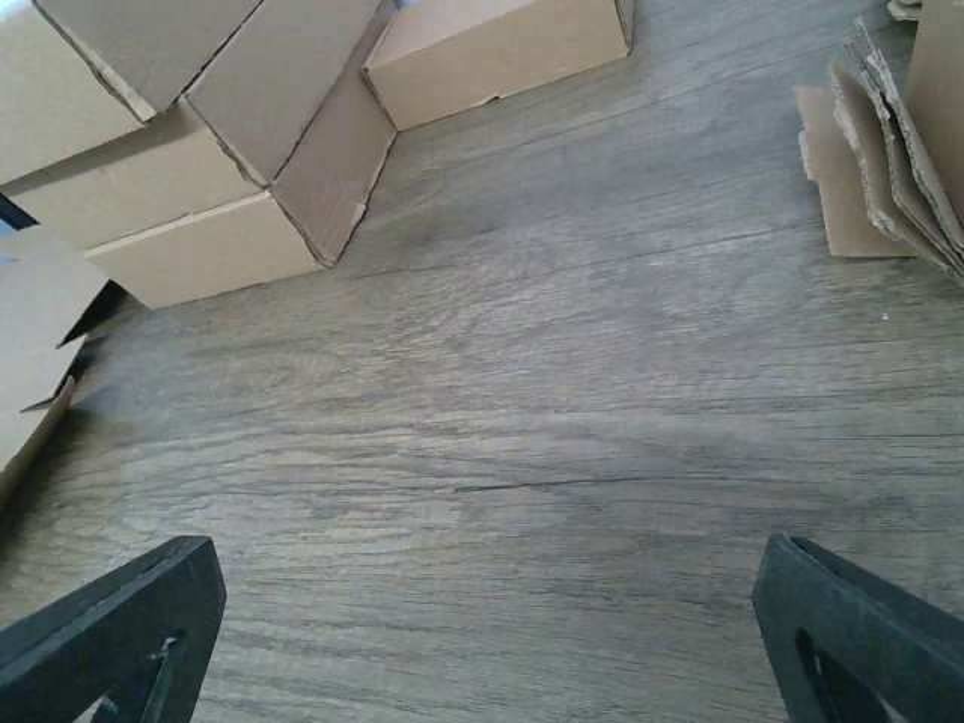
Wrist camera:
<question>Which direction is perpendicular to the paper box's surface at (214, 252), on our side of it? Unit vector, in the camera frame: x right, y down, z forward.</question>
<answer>x=-0.16, y=0.82, z=-0.55</answer>
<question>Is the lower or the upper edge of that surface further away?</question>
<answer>the lower edge</answer>
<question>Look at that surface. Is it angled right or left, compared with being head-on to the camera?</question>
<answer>left</answer>
